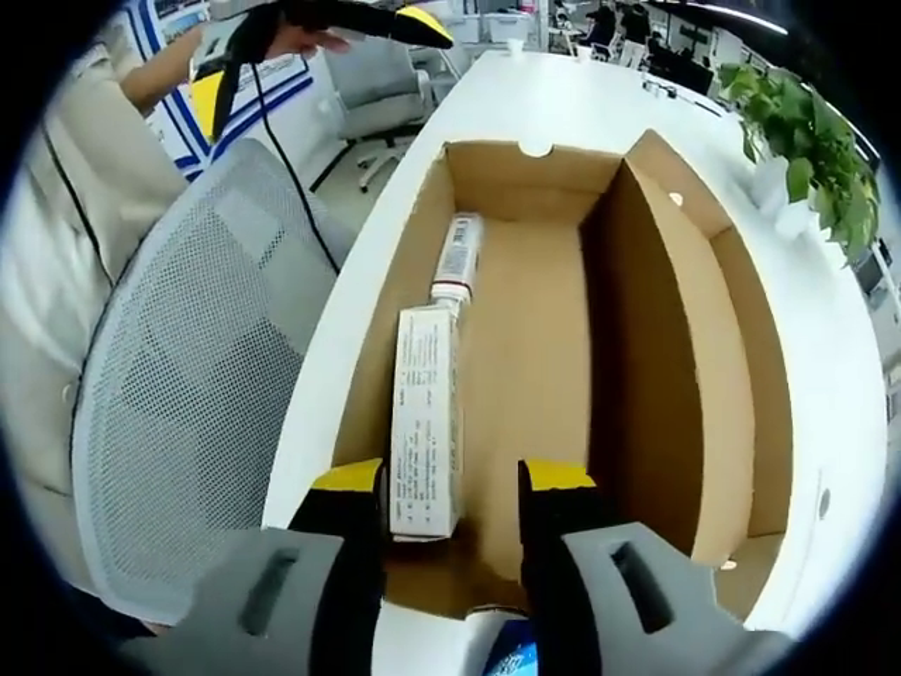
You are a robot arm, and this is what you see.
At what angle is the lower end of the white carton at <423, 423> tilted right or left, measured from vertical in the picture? Left by 3°
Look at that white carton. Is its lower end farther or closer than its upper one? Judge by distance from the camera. Closer
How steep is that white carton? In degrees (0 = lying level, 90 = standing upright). 1°
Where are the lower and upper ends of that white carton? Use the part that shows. <419, 540> and <430, 305>
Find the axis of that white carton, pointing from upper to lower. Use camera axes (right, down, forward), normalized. (-0.02, 0.90, -0.44)
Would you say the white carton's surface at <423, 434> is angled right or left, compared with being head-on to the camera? Left
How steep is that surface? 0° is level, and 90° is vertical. 3°
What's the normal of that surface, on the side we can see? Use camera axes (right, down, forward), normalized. (-0.09, -0.44, -0.89)
